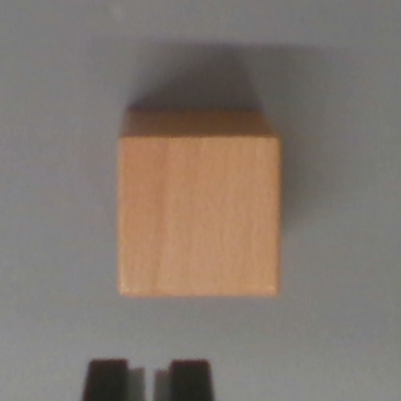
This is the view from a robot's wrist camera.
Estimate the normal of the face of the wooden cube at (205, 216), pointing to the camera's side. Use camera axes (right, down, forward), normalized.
x=0.03, y=0.25, z=-0.97
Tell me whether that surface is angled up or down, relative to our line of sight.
down
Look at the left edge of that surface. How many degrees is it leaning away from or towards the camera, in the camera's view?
2° towards
